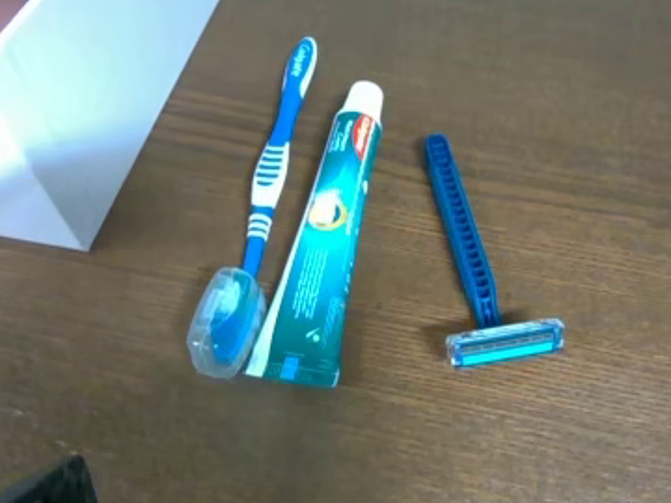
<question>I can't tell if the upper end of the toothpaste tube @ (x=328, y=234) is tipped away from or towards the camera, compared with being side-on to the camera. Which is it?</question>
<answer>Away from the camera</answer>
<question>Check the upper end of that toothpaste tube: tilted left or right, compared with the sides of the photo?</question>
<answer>Right</answer>
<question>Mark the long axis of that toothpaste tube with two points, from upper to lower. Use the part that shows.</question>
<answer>(x=369, y=82) and (x=288, y=384)</answer>
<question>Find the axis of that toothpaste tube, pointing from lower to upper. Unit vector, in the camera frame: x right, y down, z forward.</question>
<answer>[0.22, -0.86, 0.45]</answer>
